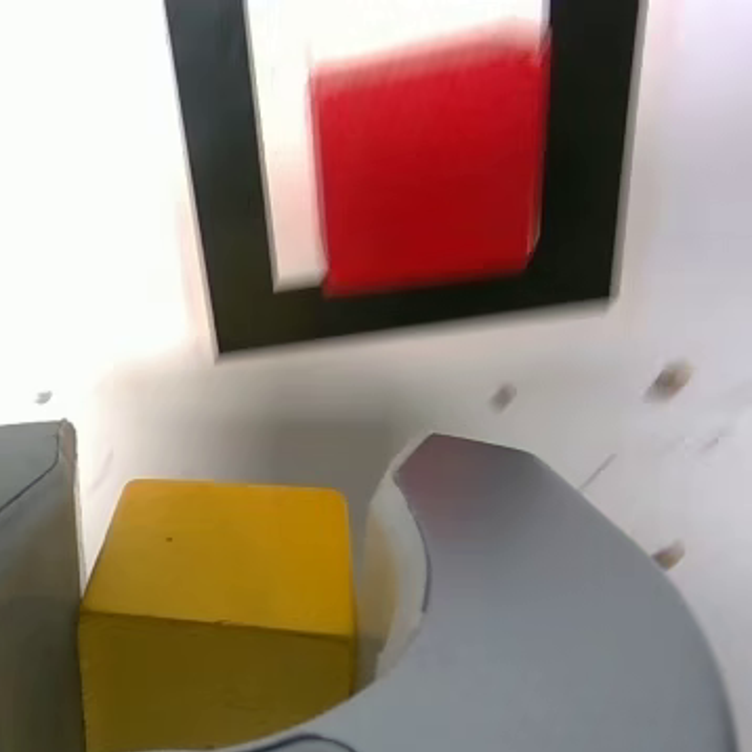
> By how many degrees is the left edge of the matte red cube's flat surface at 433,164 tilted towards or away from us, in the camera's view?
Towards us by 9 deg.
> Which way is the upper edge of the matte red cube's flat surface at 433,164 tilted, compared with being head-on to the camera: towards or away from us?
Towards us.
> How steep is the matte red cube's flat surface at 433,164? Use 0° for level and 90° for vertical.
1 deg.
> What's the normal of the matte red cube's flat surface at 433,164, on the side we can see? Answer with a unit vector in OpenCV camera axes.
(0.09, 0.38, -0.92)
